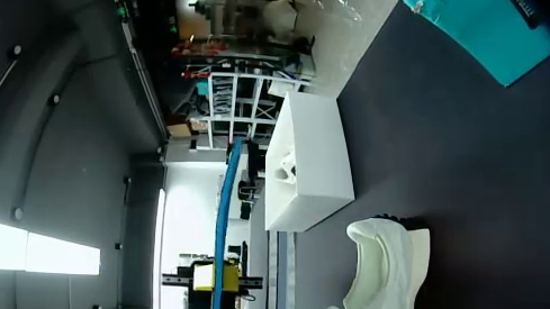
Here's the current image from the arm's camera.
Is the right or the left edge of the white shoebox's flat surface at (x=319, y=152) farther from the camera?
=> the right edge
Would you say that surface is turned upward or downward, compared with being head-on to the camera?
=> upward
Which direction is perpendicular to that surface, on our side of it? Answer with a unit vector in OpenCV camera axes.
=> [0.26, -0.50, -0.83]
